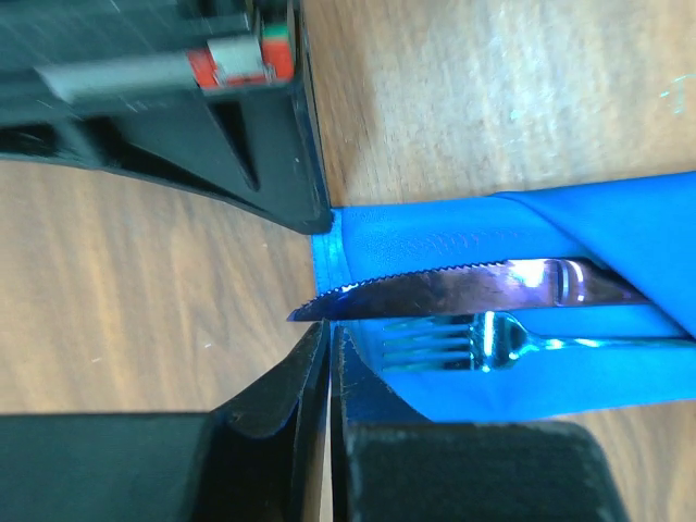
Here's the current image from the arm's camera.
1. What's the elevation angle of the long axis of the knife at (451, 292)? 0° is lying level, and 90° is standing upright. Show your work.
Ends: right (643, 274); left (287, 308)
Axis, left to right (right, down, forward): [0.98, -0.11, -0.14]
Up: [-0.13, 0.19, -0.97]
Result: 1 deg
